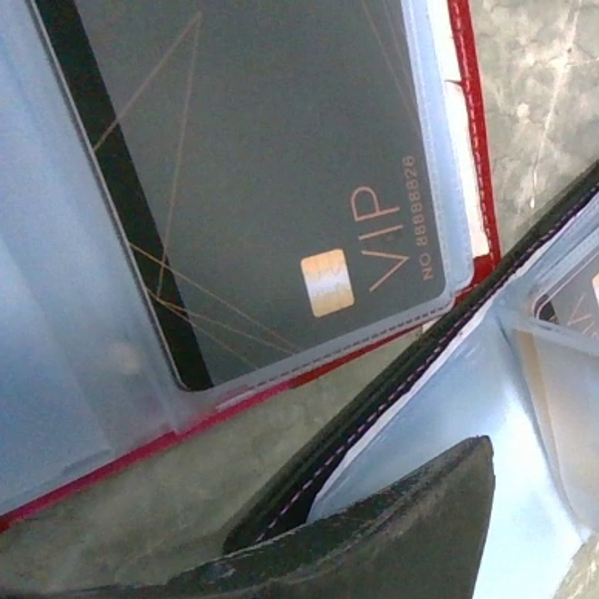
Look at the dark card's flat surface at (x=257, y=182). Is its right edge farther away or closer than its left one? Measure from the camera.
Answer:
farther away
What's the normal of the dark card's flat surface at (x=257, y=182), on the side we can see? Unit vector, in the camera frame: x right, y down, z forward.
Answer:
(0.51, 0.16, -0.84)
